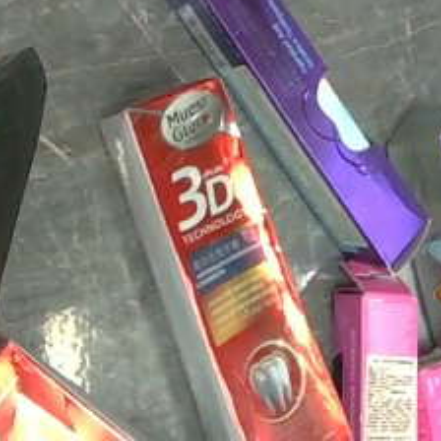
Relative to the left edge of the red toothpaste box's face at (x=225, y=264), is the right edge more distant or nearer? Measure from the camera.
more distant
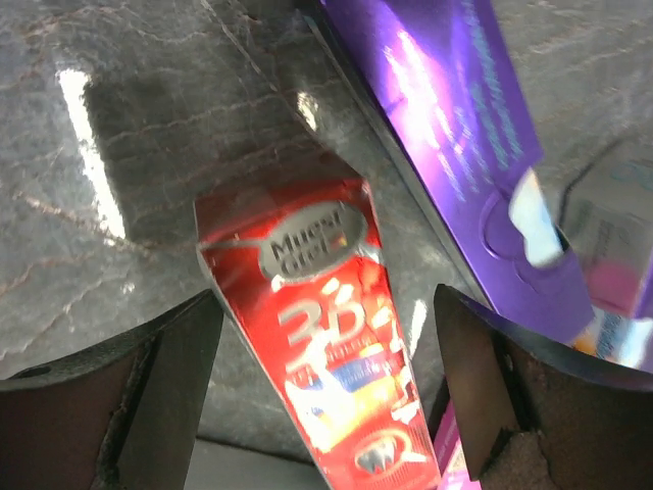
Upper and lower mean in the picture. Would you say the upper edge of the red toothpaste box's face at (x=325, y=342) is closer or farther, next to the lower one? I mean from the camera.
closer
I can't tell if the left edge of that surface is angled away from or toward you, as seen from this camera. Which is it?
toward
